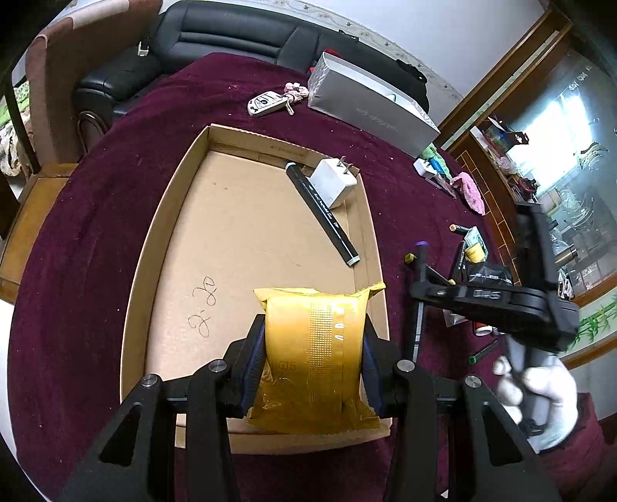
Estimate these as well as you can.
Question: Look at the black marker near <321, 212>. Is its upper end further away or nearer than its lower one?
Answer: Further away.

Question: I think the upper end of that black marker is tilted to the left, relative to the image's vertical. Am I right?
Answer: Yes.

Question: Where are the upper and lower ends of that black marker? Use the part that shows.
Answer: <286, 161> and <355, 265>

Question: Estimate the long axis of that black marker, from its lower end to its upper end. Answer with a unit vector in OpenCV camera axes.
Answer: x=-0.51, y=-0.83, z=0.22

